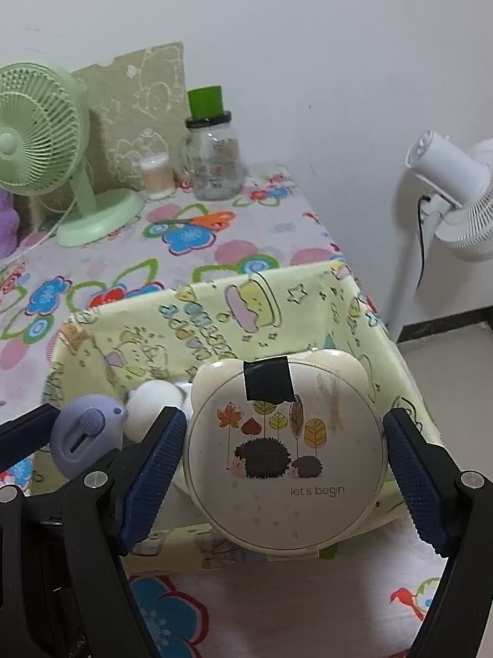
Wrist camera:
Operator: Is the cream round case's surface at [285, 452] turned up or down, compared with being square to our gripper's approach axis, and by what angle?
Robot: Up by 45°
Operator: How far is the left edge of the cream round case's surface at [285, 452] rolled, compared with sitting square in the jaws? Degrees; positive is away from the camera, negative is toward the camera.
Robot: 3
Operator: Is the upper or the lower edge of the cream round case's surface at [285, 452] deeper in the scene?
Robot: Upper
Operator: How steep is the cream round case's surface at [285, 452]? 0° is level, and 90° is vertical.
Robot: 12°
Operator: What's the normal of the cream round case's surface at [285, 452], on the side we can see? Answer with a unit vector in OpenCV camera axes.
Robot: x=-0.14, y=-0.50, z=-0.86
